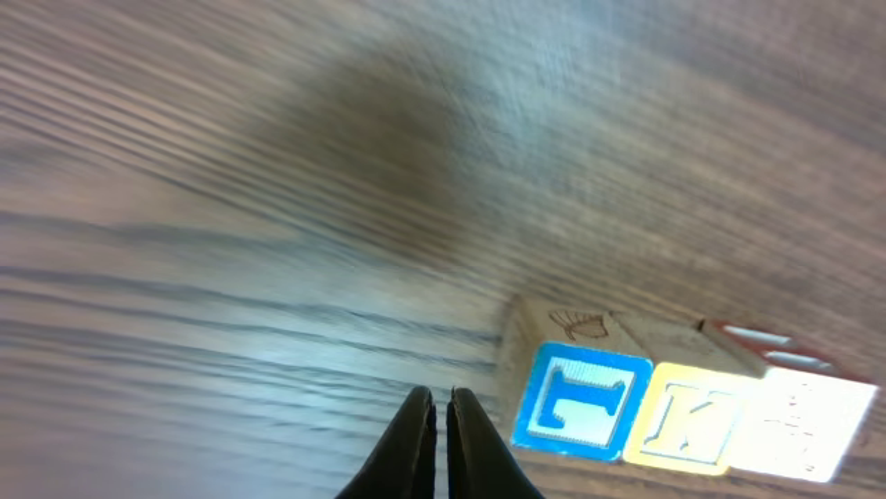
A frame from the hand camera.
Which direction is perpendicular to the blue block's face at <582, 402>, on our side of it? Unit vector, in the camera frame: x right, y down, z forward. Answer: (0.02, 0.24, -0.97)
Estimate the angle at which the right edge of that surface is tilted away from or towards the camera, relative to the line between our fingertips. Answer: away by 1 degree
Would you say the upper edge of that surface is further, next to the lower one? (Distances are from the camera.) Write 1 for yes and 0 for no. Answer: 0
